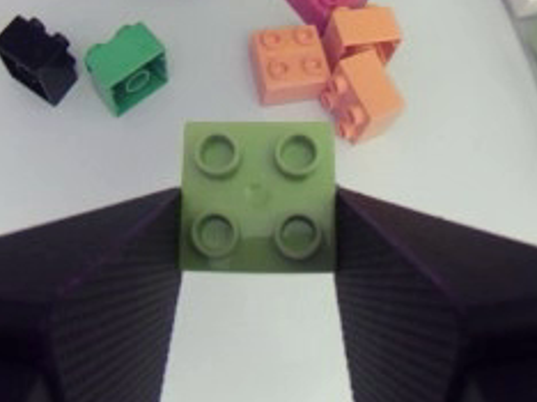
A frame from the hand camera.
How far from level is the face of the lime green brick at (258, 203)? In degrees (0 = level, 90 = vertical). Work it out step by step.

Normal (right, down, forward): x=-0.02, y=-0.02, z=-1.00
Up: x=0.12, y=-0.26, z=-0.96
Result: 16 deg

